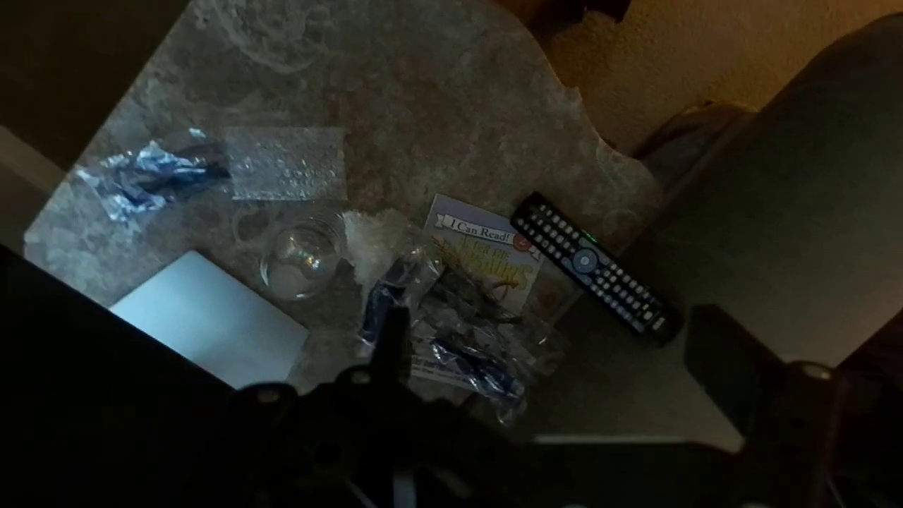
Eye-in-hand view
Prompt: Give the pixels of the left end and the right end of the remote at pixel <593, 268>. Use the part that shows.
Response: <520, 204> and <672, 338>

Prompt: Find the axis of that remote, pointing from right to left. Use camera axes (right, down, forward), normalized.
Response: [-0.65, -0.66, 0.38]

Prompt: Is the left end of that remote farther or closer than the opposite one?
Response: farther

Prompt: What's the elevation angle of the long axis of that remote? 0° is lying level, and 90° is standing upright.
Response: 35 degrees

